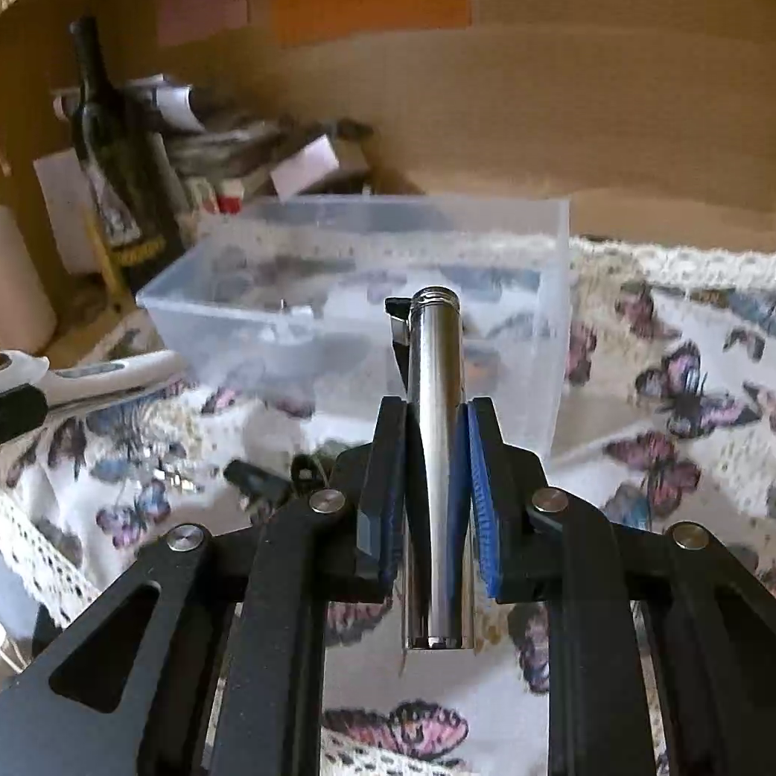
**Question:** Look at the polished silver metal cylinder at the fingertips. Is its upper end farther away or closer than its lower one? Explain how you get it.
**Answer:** Ends: upper [433, 287]; lower [440, 649]
Axis, lower to upper (right, down, forward): x=0.04, y=-0.86, z=0.51
Result: farther away

